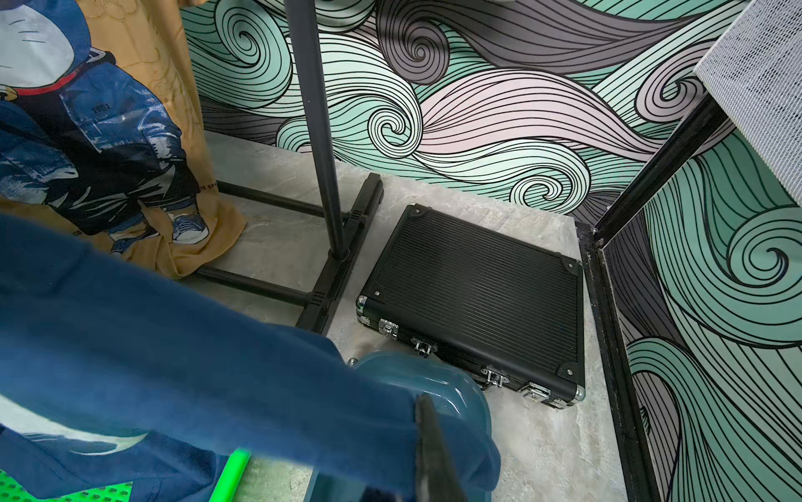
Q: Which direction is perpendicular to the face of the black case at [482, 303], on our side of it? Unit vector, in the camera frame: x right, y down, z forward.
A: [0.08, -0.60, -0.80]
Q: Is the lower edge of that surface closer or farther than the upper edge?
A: Closer.
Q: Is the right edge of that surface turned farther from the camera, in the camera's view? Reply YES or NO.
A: YES
